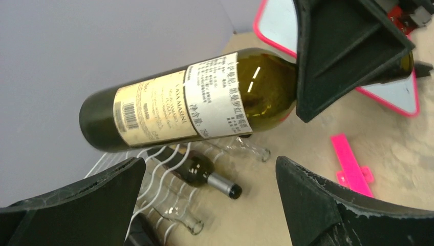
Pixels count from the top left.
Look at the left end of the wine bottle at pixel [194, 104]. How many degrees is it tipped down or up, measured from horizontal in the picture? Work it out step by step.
Ends: left [80, 127]; right [299, 83]
Result: Down by 11°.
